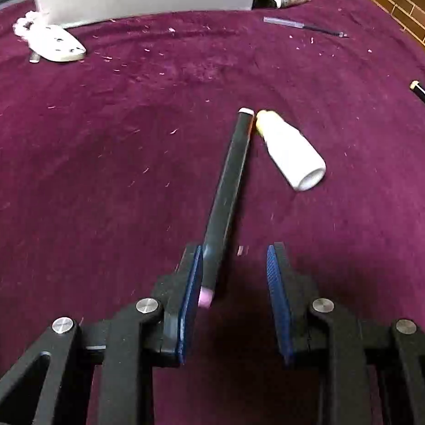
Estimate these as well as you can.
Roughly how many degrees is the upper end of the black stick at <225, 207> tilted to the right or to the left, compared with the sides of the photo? right by 13°
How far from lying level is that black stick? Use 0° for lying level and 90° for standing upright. 1°
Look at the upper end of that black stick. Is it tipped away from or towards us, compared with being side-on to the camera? away
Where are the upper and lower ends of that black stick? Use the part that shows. <248, 108> and <201, 306>
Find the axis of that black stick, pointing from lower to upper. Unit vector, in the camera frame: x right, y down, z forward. [0.23, -0.87, 0.43]
